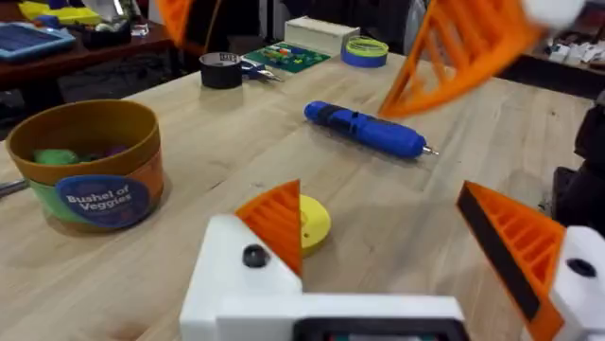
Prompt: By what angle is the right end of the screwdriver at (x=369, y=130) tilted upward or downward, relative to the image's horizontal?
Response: down by 20 degrees

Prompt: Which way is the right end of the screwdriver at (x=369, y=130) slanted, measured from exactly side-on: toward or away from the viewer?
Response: toward

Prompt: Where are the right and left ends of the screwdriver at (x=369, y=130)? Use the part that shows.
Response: (x=437, y=155) and (x=305, y=107)

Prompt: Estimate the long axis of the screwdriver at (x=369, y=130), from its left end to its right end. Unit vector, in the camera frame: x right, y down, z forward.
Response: x=0.79, y=0.38, z=-0.49

